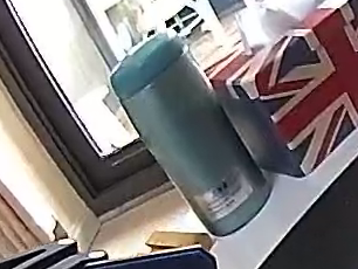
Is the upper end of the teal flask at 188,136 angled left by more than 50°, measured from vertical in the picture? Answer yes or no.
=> no
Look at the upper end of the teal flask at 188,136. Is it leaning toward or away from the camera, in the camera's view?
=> toward the camera
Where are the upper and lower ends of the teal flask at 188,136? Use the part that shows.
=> 135,47 and 246,222
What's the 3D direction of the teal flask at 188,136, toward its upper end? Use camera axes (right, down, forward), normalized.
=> (-0.56, -0.78, -0.29)
